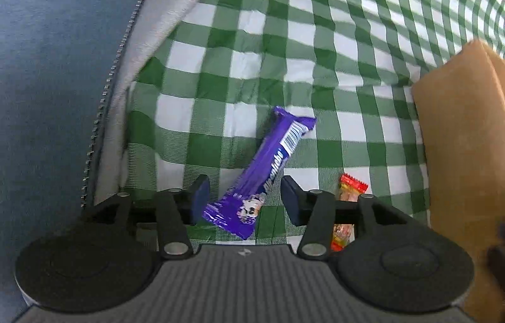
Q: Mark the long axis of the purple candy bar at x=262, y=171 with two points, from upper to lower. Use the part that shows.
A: x=300, y=108 and x=223, y=232
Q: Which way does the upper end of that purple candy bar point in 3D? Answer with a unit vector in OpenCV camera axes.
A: x=0.52, y=-0.80, z=0.28
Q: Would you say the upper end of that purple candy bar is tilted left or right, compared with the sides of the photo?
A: Right
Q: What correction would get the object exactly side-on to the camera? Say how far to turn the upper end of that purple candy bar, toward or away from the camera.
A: Turn it 17° toward the camera
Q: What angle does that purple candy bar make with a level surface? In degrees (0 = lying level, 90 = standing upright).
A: 2°
